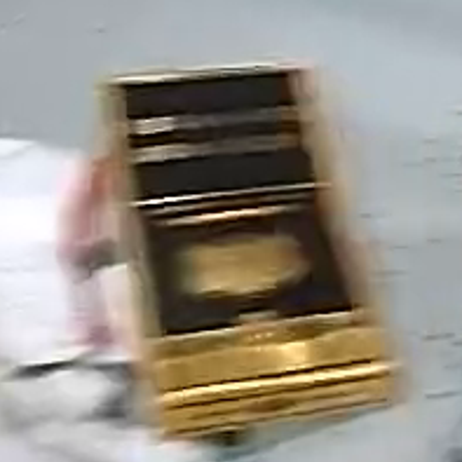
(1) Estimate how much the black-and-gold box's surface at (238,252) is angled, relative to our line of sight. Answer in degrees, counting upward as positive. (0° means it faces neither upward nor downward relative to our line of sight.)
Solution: 39
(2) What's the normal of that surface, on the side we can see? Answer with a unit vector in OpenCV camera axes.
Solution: [0.02, -0.64, -0.77]
